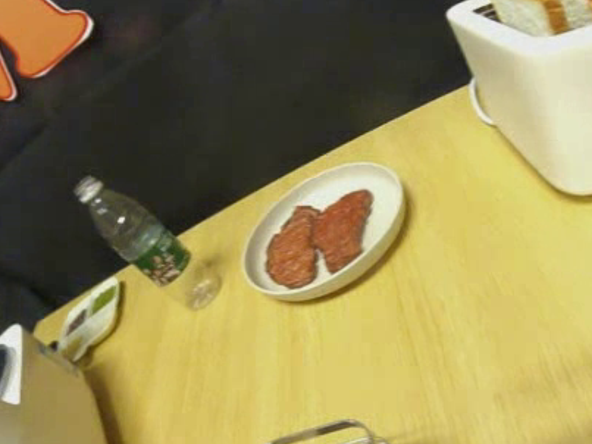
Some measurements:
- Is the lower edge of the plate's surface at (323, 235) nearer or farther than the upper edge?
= Nearer
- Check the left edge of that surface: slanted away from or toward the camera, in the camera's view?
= Away from the camera
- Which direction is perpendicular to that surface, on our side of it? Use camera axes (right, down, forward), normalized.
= (-0.55, -0.66, -0.51)
